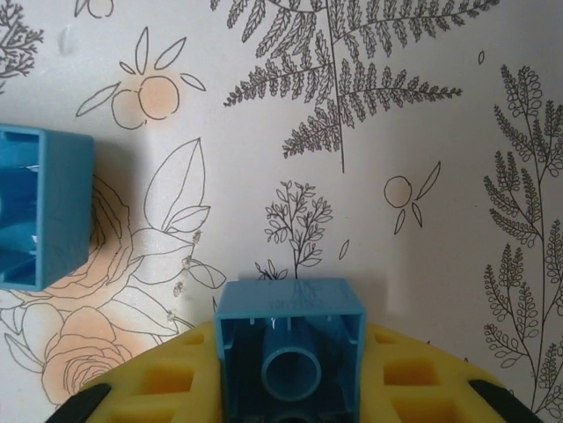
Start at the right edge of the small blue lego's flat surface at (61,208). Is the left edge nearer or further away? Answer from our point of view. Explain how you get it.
Normal (right, down, forward): x=0.99, y=0.11, z=0.03
Result: nearer
